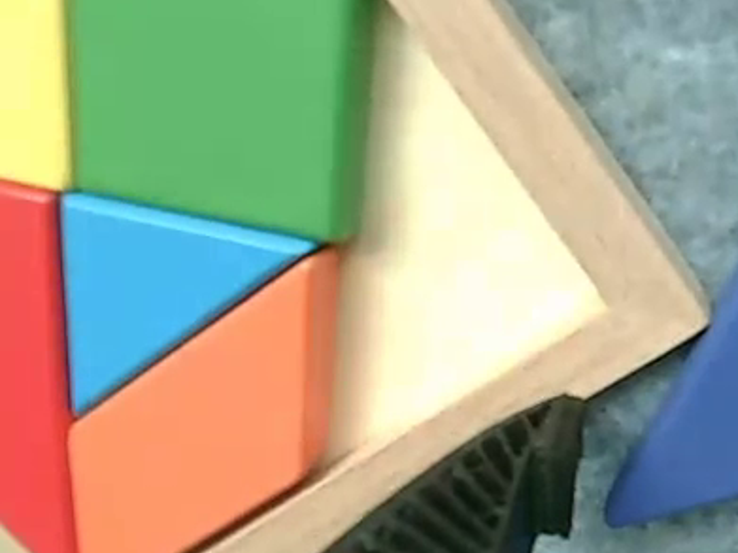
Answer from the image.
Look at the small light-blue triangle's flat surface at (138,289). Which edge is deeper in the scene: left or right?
The left edge.
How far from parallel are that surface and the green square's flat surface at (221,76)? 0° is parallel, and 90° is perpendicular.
1°.
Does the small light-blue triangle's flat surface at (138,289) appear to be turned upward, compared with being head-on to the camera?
No.
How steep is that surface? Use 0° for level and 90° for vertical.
1°.
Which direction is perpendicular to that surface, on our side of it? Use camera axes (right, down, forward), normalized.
(-0.35, 0.37, -0.86)
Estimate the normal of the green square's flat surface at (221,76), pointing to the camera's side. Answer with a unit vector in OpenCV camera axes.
(-0.35, 0.38, -0.85)
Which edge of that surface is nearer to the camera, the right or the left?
The right edge.
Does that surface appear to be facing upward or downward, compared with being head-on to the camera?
Downward.
